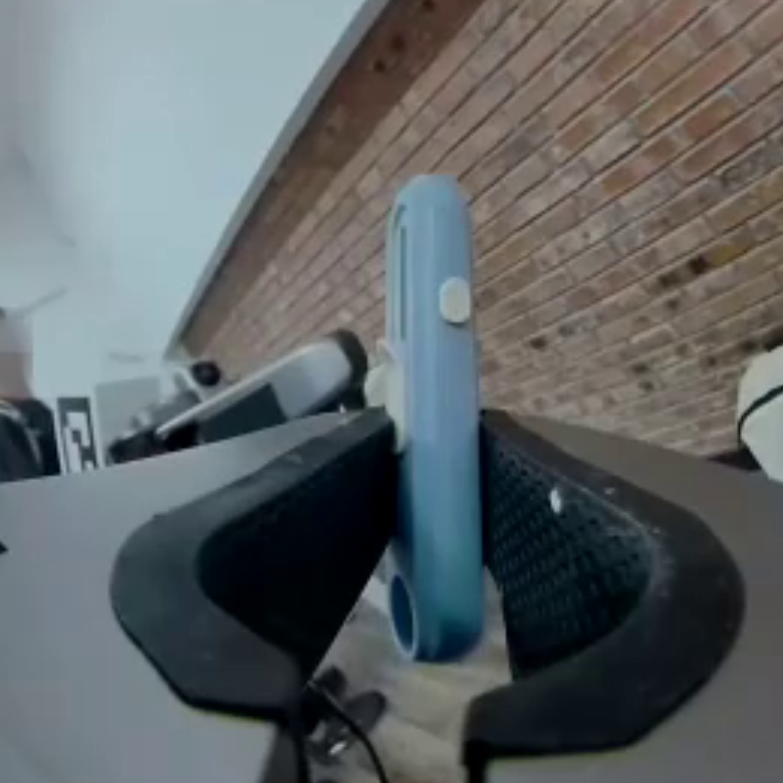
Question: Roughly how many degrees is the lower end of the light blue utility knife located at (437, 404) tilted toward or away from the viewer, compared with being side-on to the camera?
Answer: 0°.

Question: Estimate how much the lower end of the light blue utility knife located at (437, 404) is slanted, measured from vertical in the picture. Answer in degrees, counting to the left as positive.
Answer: -2

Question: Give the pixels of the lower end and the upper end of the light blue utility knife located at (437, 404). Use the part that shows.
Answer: (445, 661) and (429, 175)

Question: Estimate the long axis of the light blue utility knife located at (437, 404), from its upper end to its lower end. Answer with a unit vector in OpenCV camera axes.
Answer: (0.01, 1.00, -0.04)

